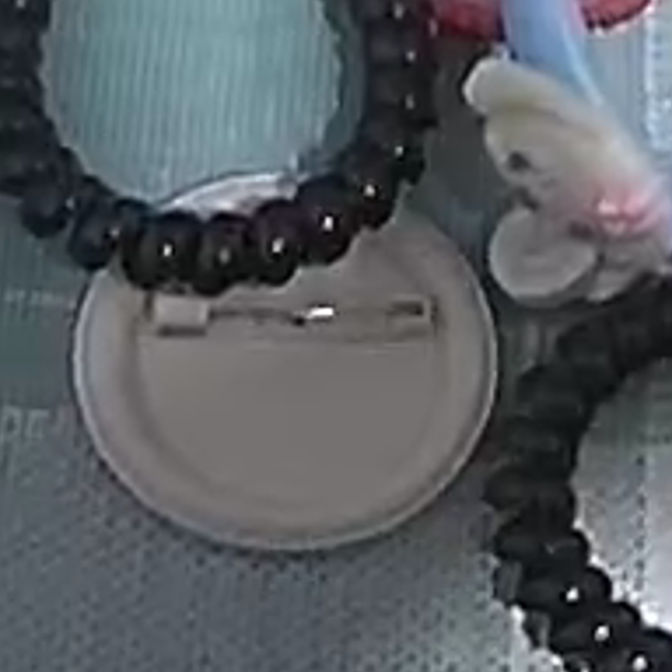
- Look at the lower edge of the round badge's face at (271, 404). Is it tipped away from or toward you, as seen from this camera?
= Toward me
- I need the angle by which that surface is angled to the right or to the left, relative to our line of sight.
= 7° to the right
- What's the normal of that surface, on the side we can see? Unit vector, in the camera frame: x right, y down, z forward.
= x=0.14, y=-0.23, z=-0.96
